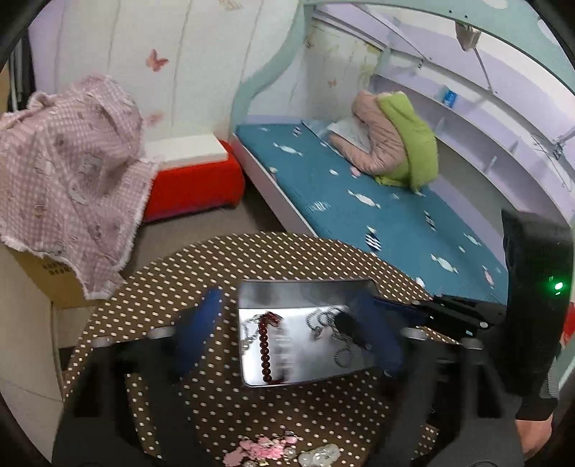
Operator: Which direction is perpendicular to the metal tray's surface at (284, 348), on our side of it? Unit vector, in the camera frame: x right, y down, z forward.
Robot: x=0.24, y=-0.68, z=-0.70
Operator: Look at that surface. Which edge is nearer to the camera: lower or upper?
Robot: The lower edge.
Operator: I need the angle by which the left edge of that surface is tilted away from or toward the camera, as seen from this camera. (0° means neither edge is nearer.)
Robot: 14 deg toward the camera.
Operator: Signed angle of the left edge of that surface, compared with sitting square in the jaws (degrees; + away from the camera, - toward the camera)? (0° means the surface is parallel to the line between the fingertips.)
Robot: -13
